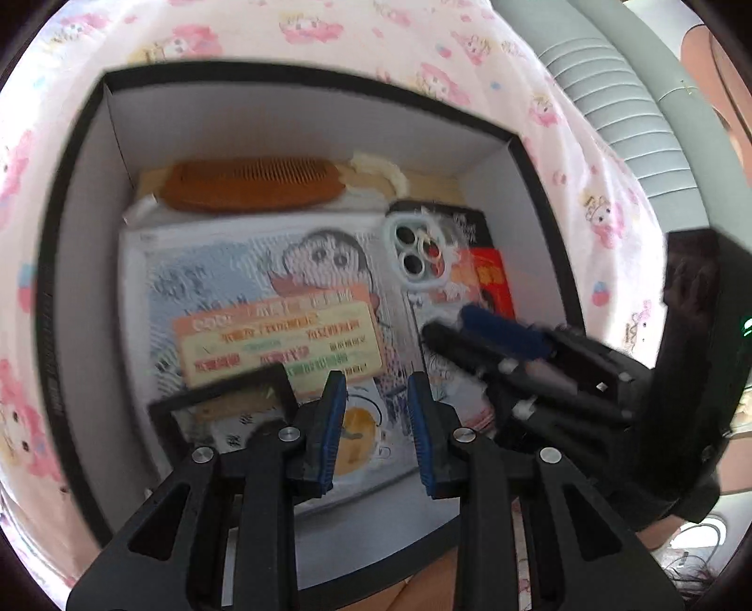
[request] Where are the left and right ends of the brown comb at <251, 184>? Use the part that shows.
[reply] <160, 191> and <345, 186>
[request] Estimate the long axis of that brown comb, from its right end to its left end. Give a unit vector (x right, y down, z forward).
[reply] (-0.86, 0.12, -0.50)
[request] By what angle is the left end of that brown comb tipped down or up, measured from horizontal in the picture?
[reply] 2 degrees down
